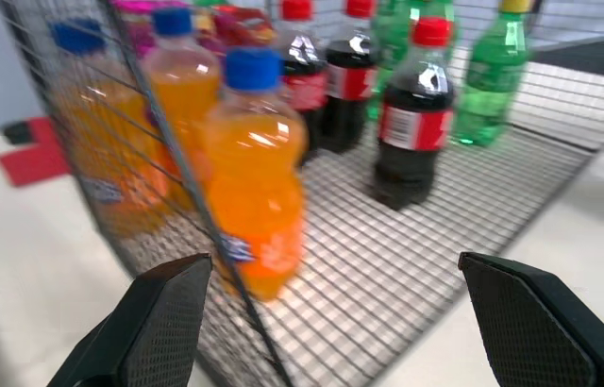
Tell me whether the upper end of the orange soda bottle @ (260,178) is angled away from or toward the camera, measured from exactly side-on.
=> toward
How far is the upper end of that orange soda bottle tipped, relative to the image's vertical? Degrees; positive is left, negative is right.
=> 6
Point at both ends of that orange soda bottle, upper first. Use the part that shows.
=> (245,47) and (274,299)
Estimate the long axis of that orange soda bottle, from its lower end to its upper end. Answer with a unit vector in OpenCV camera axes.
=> x=-0.05, y=-0.90, z=-0.44
